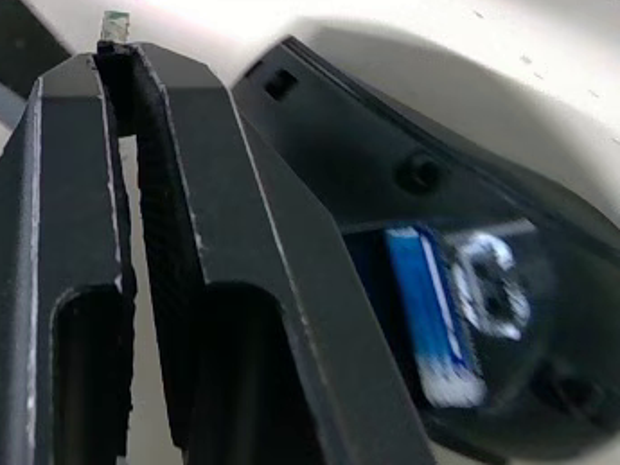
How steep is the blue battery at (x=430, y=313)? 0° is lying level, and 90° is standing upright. 7 degrees
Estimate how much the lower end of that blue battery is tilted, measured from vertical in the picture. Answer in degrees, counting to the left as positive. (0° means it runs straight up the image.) -17
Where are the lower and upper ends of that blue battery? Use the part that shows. (x=459, y=409) and (x=404, y=227)
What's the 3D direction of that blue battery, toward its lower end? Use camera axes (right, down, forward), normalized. (0.21, 0.98, -0.02)
